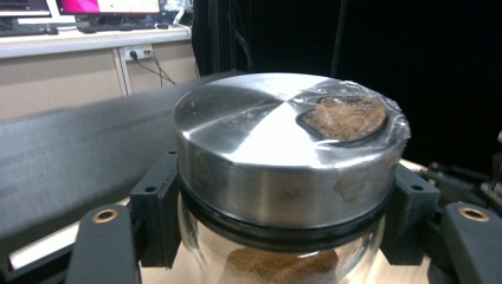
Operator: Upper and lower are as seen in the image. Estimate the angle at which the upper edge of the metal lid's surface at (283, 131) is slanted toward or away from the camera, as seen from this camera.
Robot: 57 degrees away
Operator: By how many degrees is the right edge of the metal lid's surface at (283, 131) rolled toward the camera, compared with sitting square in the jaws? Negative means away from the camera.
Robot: 2
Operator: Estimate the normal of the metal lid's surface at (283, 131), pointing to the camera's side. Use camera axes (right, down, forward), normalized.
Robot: [-0.03, -0.82, -0.57]
